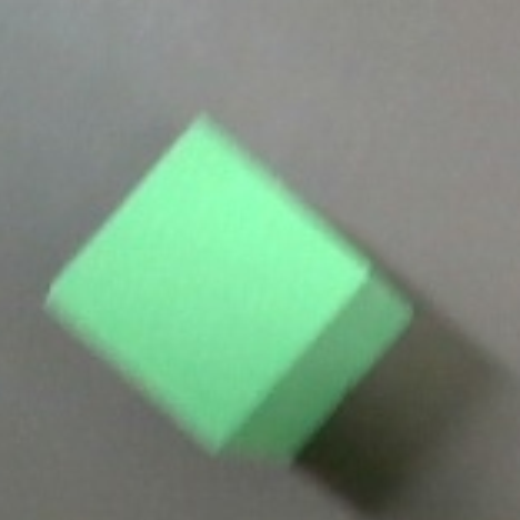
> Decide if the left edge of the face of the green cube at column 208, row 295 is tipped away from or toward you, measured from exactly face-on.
away from me
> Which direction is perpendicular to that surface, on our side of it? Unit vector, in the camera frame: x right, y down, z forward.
x=-0.34, y=-0.18, z=-0.92
